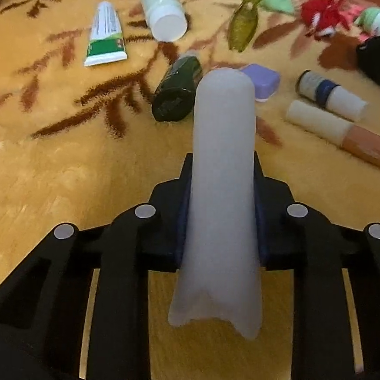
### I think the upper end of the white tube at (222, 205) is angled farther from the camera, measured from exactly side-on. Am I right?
yes

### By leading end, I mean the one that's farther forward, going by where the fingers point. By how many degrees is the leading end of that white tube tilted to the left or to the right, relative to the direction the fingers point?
right by 2 degrees

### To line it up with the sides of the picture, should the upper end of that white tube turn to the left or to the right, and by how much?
turn it left by 2 degrees

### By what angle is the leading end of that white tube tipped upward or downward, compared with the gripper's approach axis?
up by 34 degrees

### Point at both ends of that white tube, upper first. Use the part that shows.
(226, 68) and (218, 338)

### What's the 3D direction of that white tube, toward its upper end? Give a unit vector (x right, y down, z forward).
x=0.09, y=-0.94, z=0.34

